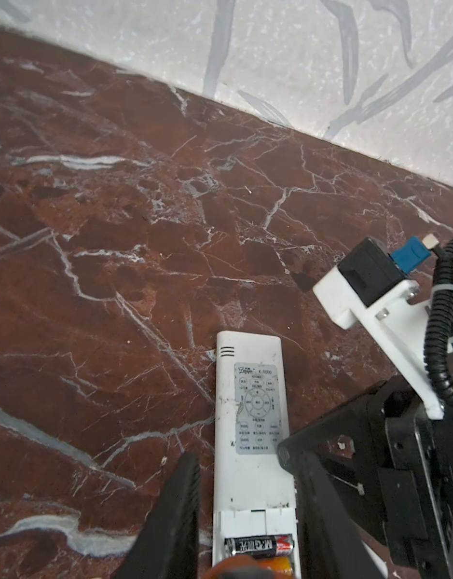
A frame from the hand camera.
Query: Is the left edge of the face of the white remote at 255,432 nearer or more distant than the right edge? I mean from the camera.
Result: Nearer
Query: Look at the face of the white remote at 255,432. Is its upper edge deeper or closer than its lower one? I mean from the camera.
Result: Deeper
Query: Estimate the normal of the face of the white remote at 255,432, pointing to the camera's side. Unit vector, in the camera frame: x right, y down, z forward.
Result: [0.27, -0.52, -0.81]
